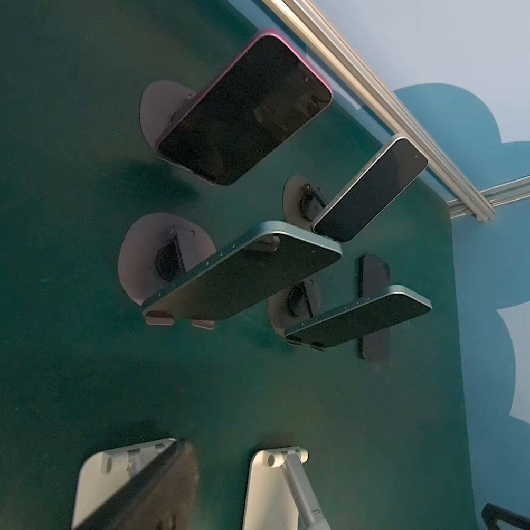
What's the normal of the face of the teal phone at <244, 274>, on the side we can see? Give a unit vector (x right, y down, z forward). (0.09, 0.91, -0.41)
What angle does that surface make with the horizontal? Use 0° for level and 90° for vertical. 77°
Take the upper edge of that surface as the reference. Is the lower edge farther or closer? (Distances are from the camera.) farther
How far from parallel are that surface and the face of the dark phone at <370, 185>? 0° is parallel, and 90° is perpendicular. 14°
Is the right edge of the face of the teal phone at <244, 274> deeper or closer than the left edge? deeper
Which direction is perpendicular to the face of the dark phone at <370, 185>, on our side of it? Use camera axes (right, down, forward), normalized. (0.22, 0.78, -0.59)
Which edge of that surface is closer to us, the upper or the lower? upper
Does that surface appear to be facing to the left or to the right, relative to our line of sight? right
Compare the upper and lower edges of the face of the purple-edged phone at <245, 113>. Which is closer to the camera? upper
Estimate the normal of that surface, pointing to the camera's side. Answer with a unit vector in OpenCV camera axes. (0.00, 0.86, -0.50)
